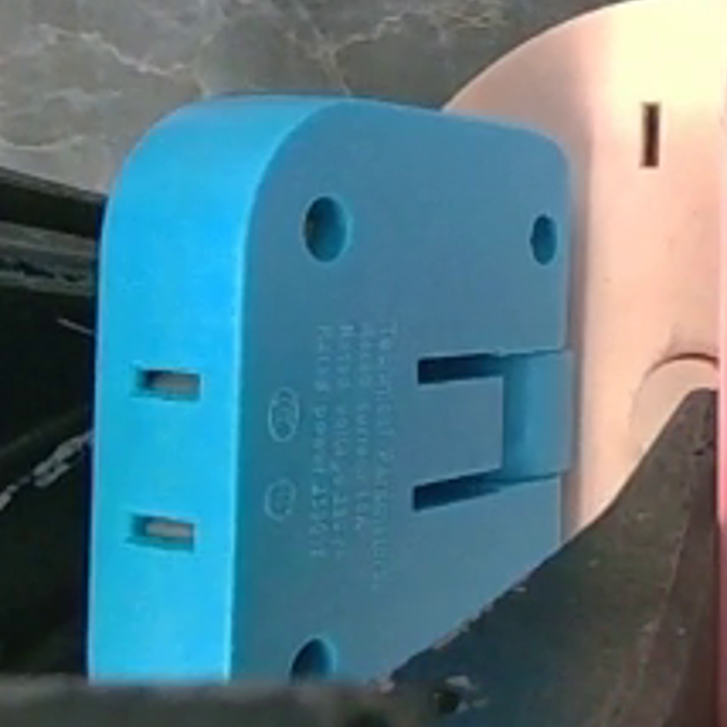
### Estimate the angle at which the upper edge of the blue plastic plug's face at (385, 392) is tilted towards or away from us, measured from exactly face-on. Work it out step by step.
Normal (right, down, forward): (0.80, 0.03, -0.61)
Result: 4° towards us

